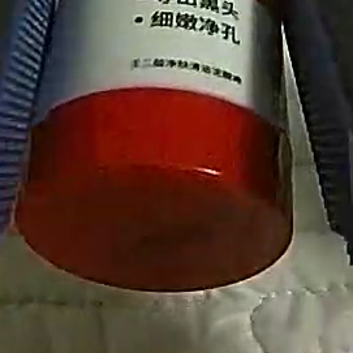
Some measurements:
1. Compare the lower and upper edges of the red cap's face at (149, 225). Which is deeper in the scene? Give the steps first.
Normal (right, down, forward): x=-0.02, y=0.84, z=-0.55
Result: Lower
